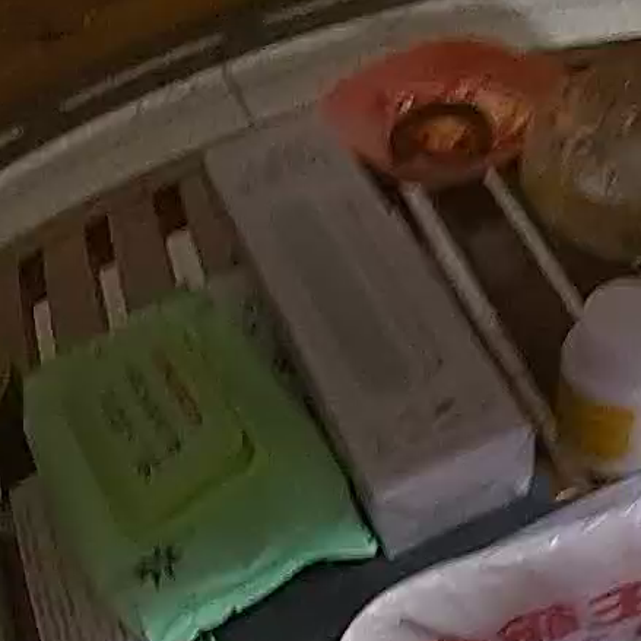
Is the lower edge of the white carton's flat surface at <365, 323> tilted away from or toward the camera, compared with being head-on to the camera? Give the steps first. Normal (right, down, forward): [-0.16, -0.65, -0.74]
Result: toward
